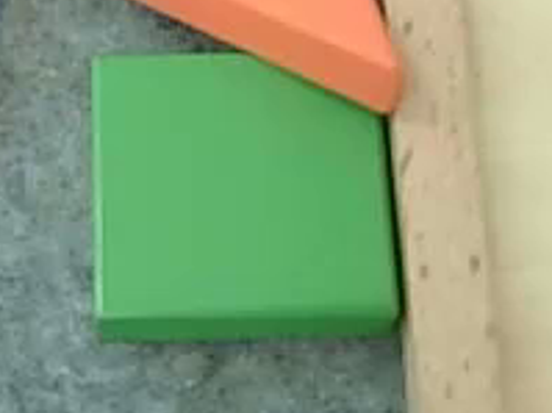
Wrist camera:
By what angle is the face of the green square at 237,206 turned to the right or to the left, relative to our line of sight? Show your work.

Normal (right, down, forward): (0.08, -0.37, -0.93)
Result: 3 degrees right.

